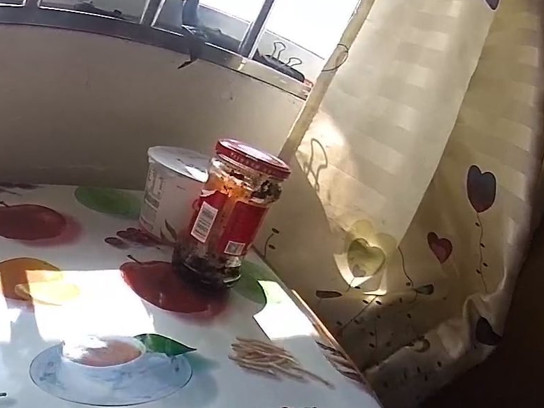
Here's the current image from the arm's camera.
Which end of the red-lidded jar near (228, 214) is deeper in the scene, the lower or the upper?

the lower end

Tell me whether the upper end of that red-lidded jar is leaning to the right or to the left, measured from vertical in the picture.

to the right

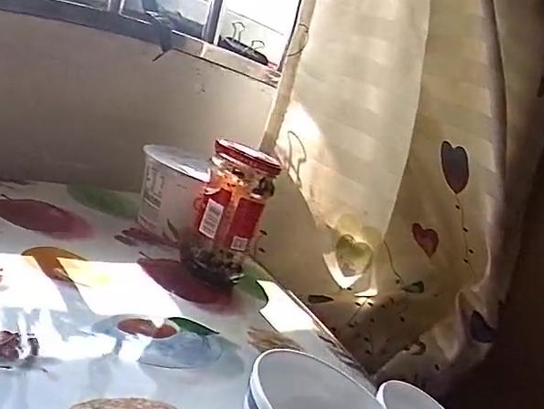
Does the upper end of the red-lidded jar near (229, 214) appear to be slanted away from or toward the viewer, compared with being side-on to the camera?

toward the viewer

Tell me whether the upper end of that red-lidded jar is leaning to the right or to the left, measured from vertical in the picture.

to the right

